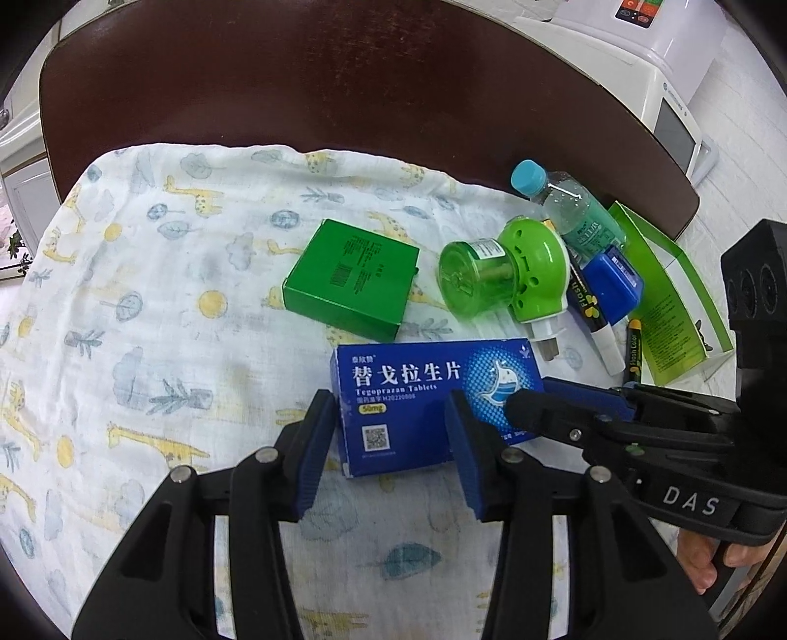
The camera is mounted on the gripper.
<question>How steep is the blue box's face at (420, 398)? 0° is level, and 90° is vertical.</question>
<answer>6 deg</answer>
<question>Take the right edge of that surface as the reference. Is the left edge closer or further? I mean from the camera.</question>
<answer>Closer</answer>
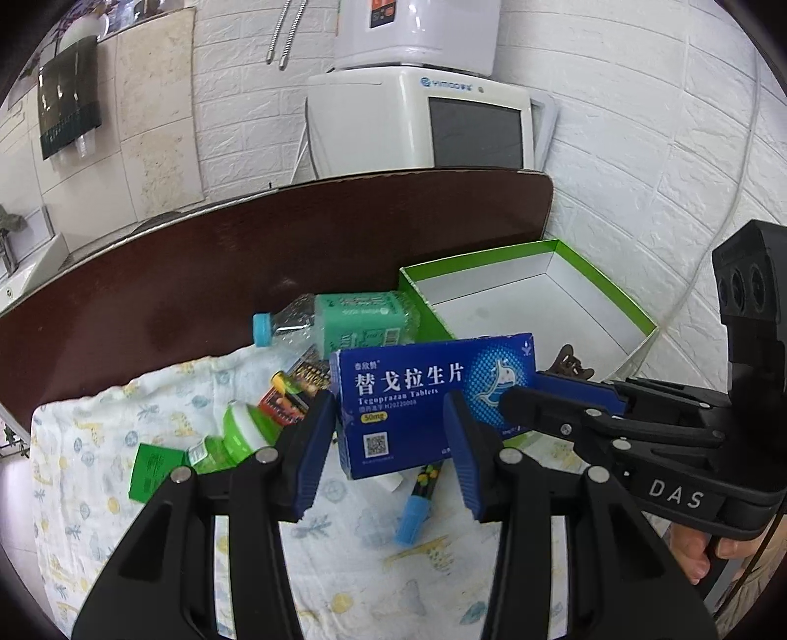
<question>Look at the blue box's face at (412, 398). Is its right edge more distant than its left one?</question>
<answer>Yes</answer>
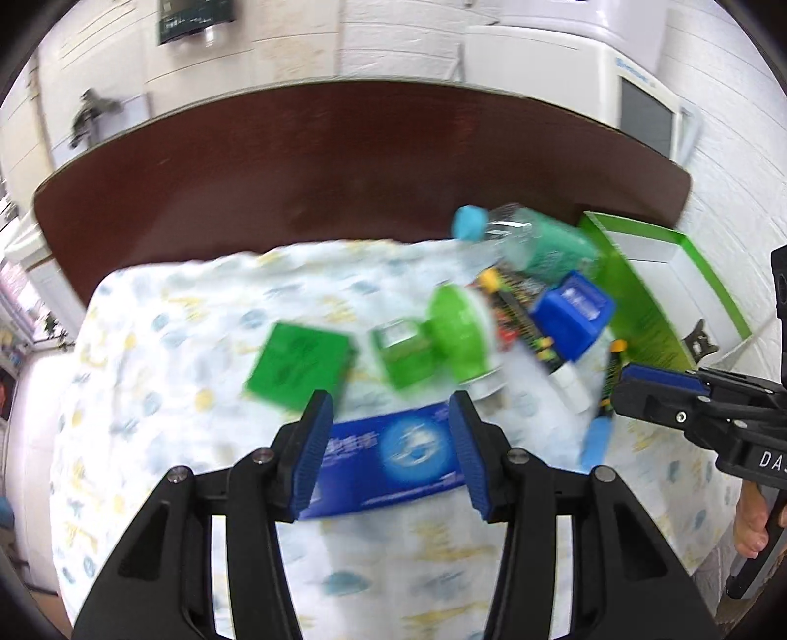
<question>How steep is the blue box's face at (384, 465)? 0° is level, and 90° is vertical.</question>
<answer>1 deg</answer>
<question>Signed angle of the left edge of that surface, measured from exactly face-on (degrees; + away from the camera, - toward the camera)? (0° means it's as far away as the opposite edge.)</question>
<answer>-1</answer>
